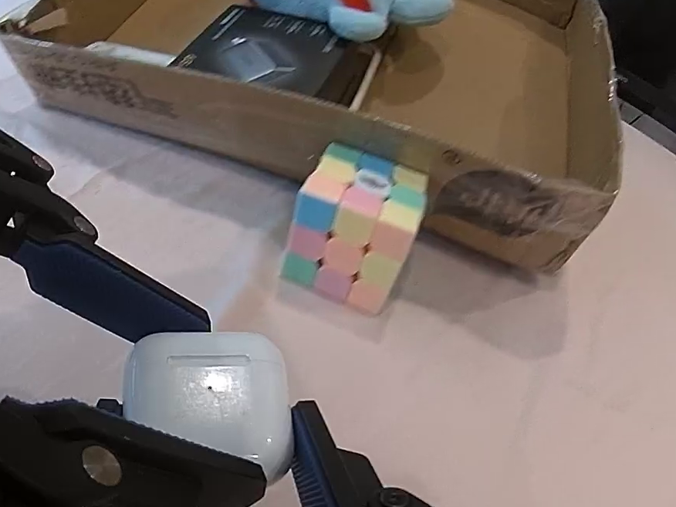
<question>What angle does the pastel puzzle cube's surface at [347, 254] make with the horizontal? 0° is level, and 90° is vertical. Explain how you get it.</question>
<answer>Normal (right, down, forward): (-0.30, 0.54, -0.79)
Up: (0.25, -0.73, -0.63)
Result: 88 degrees</answer>
